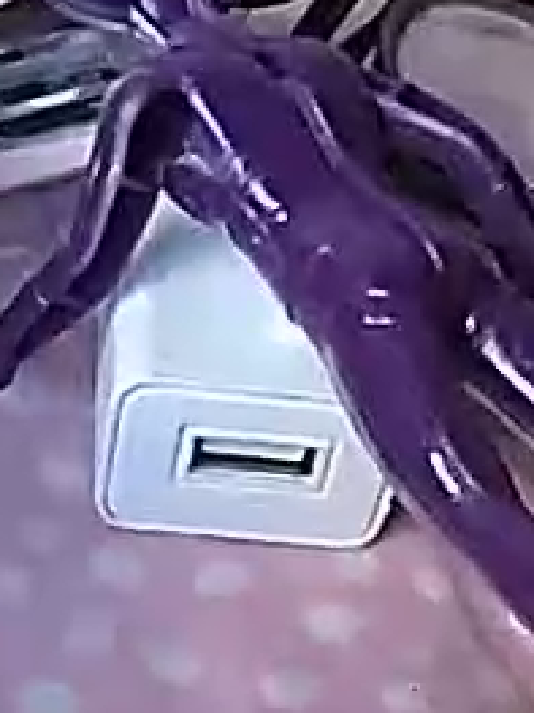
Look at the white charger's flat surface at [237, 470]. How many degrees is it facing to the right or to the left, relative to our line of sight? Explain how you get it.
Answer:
Normal (right, down, forward): x=0.06, y=0.53, z=-0.85
Result: to the right by 4°
